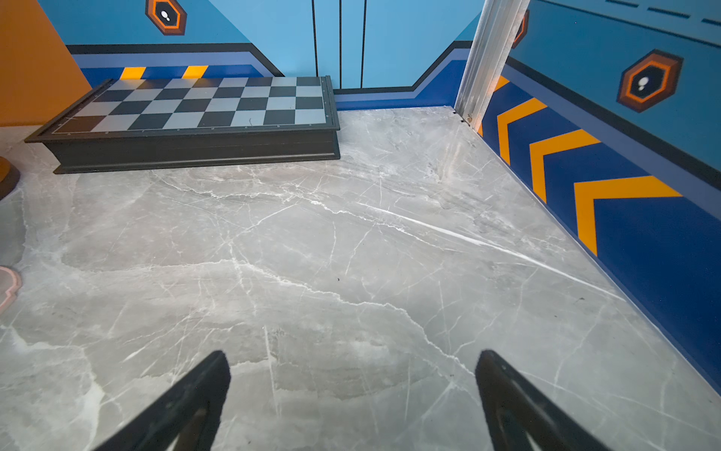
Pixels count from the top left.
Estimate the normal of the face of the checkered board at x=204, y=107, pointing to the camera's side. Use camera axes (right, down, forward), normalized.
[0.05, -0.67, -0.74]
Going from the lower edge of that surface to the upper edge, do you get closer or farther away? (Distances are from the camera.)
farther away
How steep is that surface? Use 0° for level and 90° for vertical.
0°
